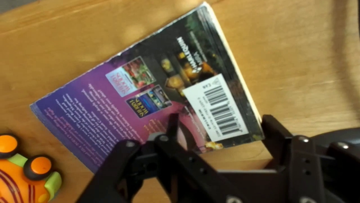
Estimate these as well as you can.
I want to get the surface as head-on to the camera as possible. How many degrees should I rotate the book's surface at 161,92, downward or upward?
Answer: turn it 27 degrees upward
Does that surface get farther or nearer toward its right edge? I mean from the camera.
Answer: nearer
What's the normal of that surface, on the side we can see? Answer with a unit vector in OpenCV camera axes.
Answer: [-0.12, 0.48, -0.87]
